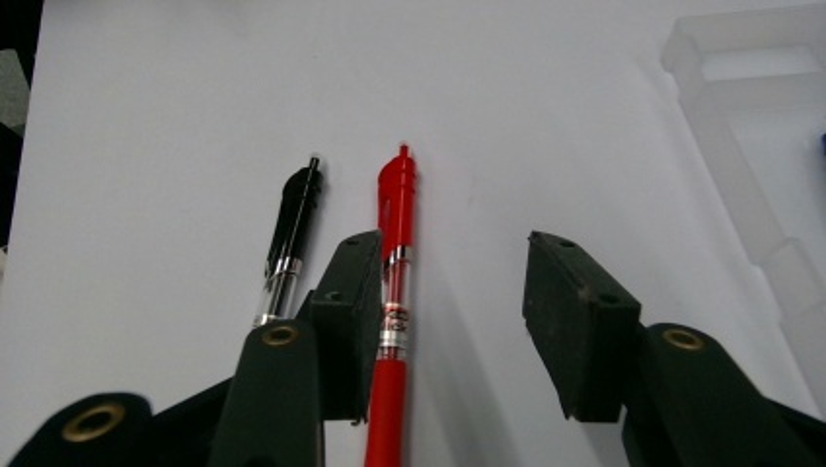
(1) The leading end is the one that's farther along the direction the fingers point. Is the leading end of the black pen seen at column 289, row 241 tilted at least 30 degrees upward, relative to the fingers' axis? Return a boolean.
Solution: True
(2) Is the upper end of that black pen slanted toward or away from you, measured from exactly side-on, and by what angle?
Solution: 25 degrees away.
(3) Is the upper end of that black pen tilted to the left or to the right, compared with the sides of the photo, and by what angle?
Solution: 13 degrees right.
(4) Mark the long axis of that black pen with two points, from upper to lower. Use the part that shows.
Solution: column 309, row 156 and column 270, row 328
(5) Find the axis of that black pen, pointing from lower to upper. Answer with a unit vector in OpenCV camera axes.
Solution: (0.07, -0.88, 0.47)
